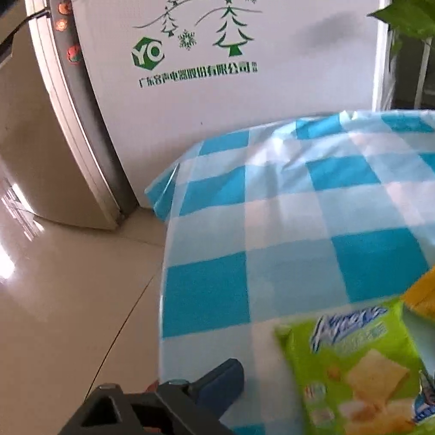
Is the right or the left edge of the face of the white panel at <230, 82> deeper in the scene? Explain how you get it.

Normal (right, down, forward): x=-0.46, y=0.66, z=-0.59
Result: left

